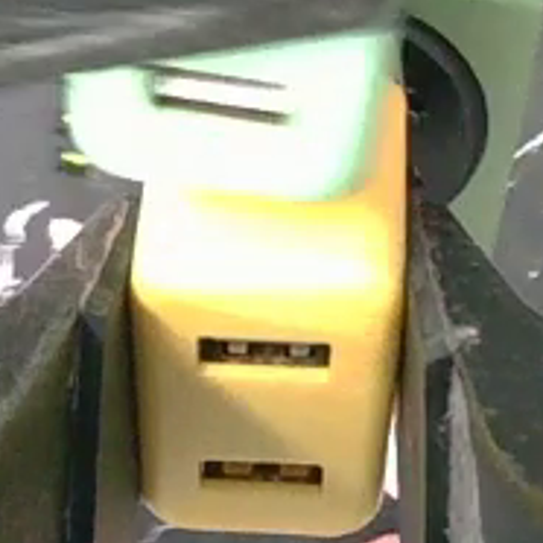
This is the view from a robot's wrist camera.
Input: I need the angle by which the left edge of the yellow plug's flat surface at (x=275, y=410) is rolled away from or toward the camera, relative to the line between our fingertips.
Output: away from the camera by 3°
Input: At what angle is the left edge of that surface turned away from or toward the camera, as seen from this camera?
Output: away from the camera by 6°
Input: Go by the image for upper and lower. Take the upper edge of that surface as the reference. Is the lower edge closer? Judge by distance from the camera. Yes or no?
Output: no
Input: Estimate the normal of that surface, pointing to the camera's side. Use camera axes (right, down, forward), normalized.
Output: [-0.08, 0.65, -0.76]
